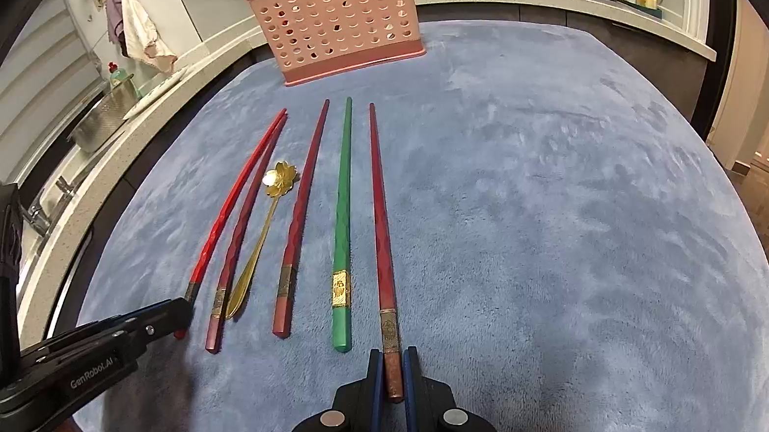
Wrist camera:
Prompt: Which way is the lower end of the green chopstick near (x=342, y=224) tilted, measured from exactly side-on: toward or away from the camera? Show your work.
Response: Ends: lower (x=341, y=352); upper (x=349, y=97)
Axis, upper to lower (right, down, forward): [0.06, 0.72, -0.69]
Result: toward

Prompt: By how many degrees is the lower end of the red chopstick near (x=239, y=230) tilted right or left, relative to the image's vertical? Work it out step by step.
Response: Ends: lower (x=211, y=352); upper (x=285, y=114)
Result: 17° left

